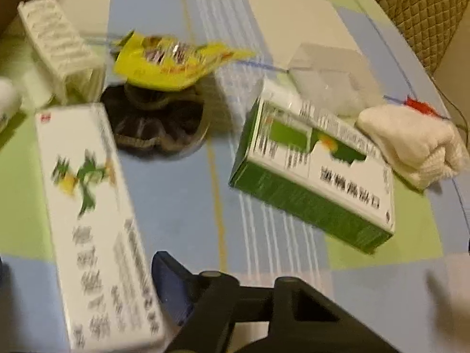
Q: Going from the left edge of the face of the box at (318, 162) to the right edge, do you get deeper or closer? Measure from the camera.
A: Deeper
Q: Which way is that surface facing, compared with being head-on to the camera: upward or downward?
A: Upward
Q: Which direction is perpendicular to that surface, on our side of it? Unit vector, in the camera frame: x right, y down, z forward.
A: (0.37, -0.53, -0.76)
